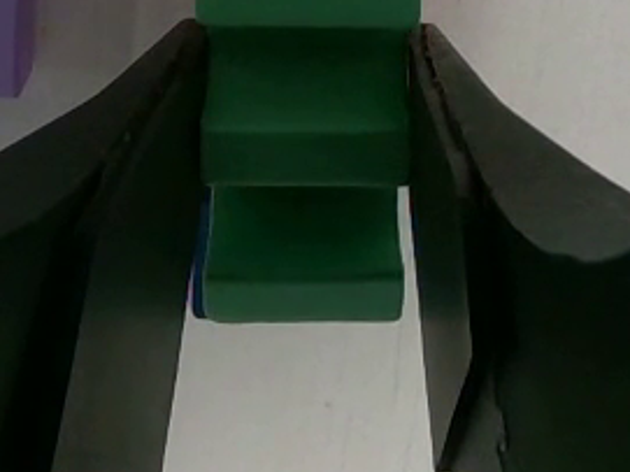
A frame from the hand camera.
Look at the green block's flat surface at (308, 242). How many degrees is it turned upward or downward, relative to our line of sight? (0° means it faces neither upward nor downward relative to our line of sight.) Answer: 15 degrees up
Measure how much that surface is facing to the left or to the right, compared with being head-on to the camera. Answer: 7 degrees right
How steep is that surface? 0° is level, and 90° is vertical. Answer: 53 degrees
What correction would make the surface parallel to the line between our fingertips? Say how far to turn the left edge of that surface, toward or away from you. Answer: Turn it 8 degrees away from me
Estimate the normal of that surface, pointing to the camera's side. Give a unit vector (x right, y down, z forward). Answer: (0.12, -0.27, -0.96)
